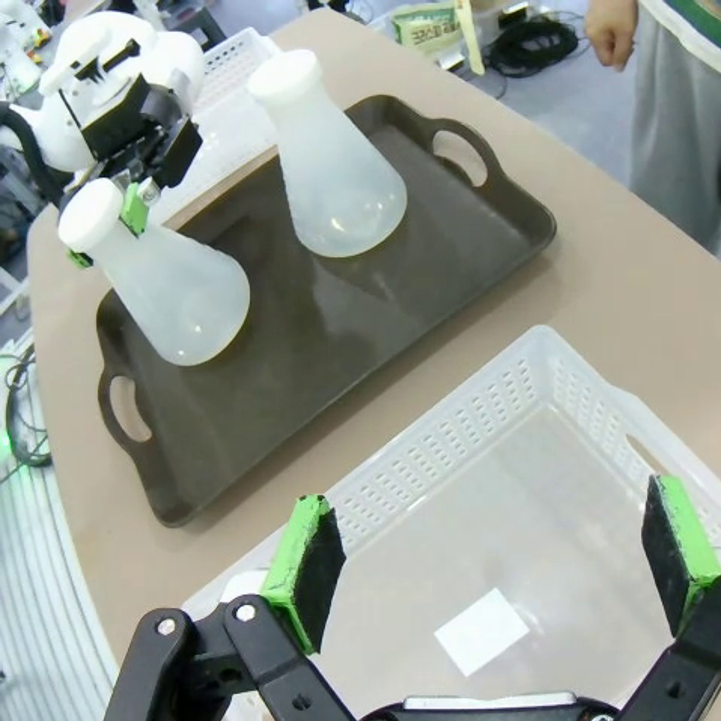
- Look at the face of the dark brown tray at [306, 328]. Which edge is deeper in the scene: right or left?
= the left edge
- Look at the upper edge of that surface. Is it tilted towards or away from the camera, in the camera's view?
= away from the camera
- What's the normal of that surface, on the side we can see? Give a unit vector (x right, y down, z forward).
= [-0.34, -0.42, -0.84]
